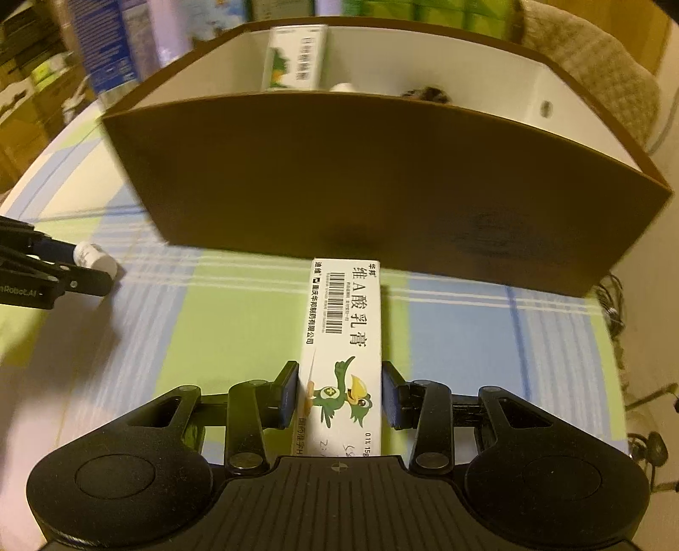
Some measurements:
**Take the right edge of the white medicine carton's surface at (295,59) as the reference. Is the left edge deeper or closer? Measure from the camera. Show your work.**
Normal (right, down, forward): x=-0.18, y=0.35, z=-0.92
Result: deeper

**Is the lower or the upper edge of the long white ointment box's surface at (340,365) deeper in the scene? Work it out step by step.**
Normal (right, down, forward): x=-0.03, y=-0.59, z=-0.80
Result: upper

